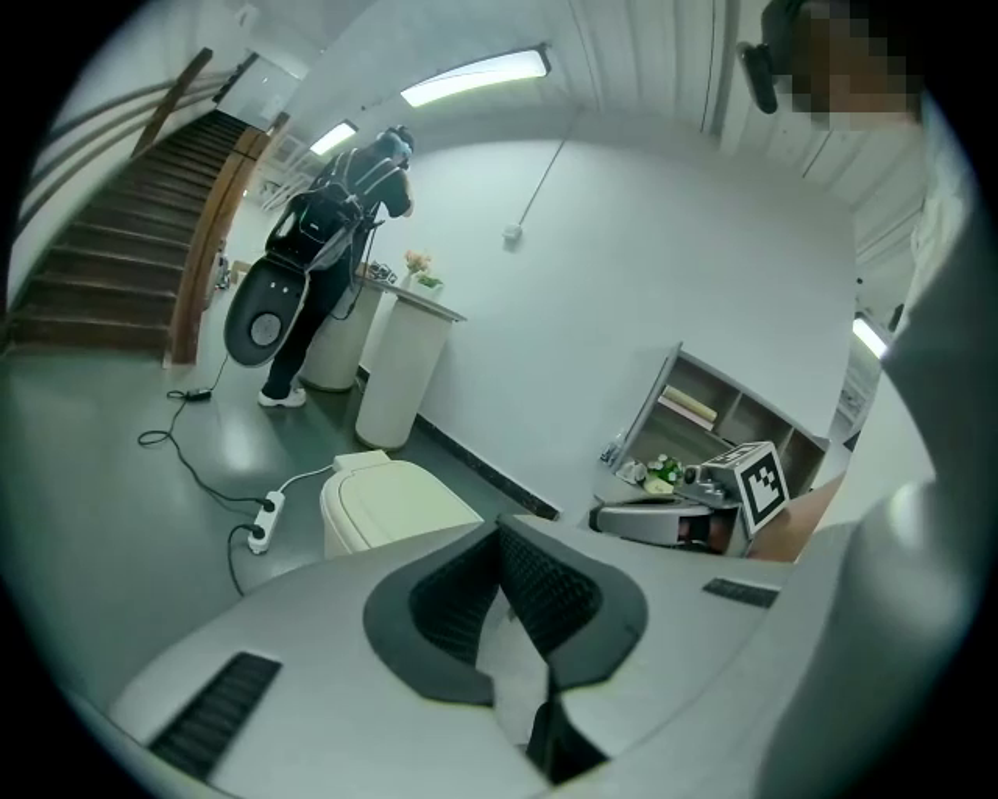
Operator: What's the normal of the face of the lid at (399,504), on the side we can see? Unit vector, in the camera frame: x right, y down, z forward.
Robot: x=0.41, y=-0.90, z=-0.18
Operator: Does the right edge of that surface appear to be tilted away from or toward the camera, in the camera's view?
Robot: away
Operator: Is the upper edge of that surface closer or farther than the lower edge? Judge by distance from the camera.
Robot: farther
